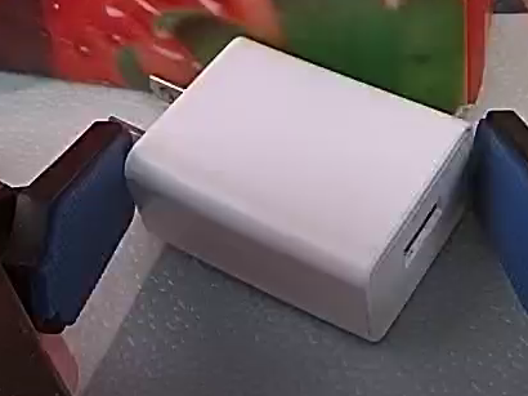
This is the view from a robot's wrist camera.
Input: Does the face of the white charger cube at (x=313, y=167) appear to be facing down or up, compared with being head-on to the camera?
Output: Up.
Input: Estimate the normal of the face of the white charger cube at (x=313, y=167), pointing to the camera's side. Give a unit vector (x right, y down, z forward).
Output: [-0.10, -0.54, -0.83]
